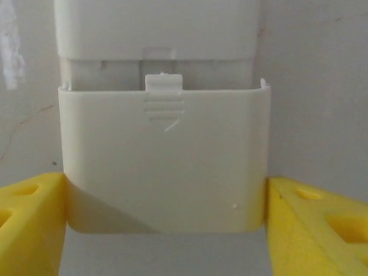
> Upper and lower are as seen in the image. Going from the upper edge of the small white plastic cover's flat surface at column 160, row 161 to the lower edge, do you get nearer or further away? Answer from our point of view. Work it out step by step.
Normal (right, down, forward): x=0.03, y=0.34, z=-0.94
Result: Further away
